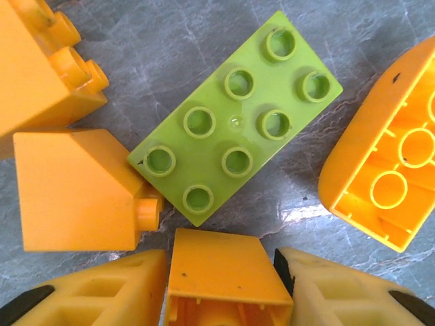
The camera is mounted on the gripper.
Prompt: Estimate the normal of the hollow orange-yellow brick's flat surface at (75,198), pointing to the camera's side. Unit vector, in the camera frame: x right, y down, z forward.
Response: x=0.14, y=0.15, z=-0.98

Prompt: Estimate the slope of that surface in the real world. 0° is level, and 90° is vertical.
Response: 3°

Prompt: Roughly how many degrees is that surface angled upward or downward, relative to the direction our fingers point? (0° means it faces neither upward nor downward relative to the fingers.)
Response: upward by 17°

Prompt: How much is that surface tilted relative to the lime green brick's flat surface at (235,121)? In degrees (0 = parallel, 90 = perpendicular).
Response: 3°

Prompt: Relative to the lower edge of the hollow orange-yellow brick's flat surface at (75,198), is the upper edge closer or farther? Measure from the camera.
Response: closer

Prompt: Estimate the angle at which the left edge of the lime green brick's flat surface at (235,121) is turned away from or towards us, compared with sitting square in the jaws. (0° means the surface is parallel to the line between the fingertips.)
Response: towards us by 6°

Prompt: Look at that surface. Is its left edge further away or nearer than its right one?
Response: nearer

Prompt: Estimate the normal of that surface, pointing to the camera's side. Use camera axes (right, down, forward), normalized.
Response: x=0.09, y=0.17, z=-0.98

